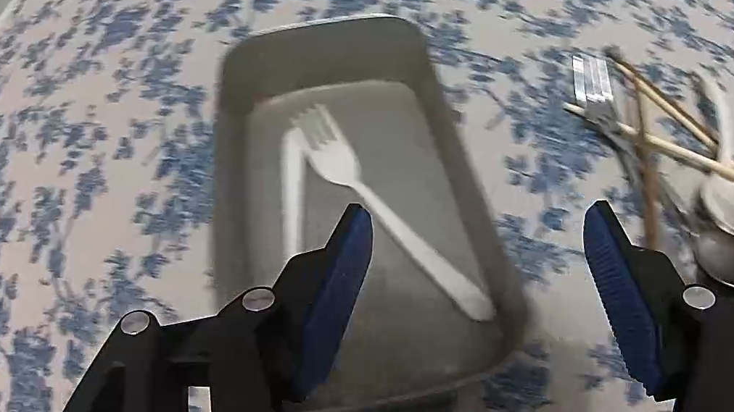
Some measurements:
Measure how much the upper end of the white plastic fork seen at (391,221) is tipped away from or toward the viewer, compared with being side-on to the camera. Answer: away from the viewer by 21°
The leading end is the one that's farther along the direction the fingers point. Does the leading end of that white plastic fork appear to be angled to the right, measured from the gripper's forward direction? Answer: no
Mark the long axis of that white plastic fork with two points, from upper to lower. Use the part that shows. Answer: (298,116) and (492,320)
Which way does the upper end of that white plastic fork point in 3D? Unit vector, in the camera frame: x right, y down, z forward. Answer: (-0.62, -0.68, 0.38)
